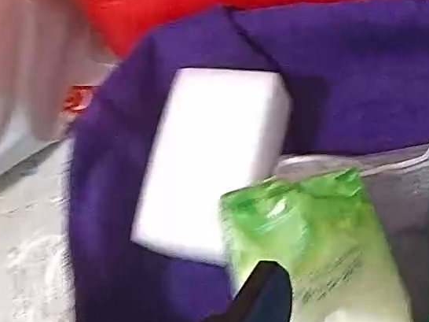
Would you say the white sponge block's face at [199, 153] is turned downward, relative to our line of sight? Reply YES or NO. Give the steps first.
Normal (right, down, forward): [-0.40, -0.37, -0.84]
Result: NO
